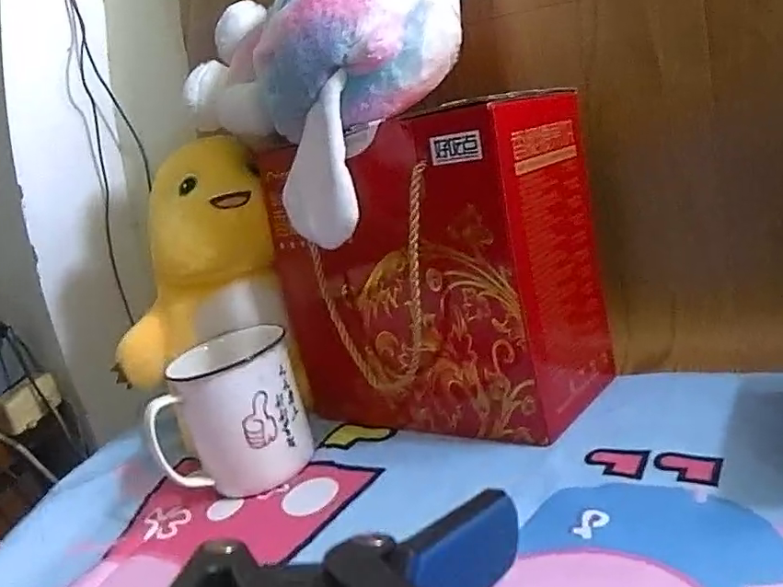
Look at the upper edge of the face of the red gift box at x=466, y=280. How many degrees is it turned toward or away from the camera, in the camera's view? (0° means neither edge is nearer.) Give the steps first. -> Normal (right, down, forward): [-0.64, 0.32, -0.70]
Result: Toward by 21°.
